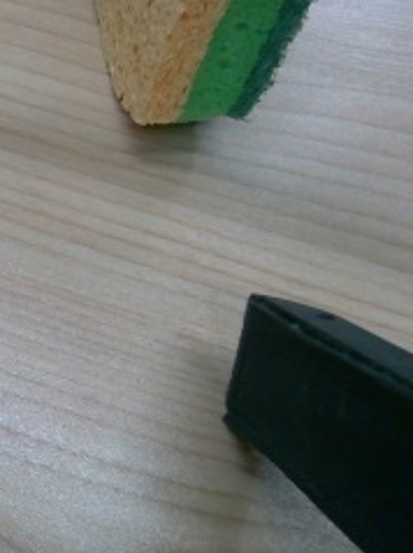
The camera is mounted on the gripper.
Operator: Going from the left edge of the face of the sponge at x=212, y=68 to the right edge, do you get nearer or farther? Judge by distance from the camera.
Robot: farther
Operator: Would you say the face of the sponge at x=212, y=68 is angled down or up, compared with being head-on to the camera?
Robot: down
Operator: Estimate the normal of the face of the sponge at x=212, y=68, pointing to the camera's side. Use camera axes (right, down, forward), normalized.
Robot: [0.27, 0.76, -0.59]
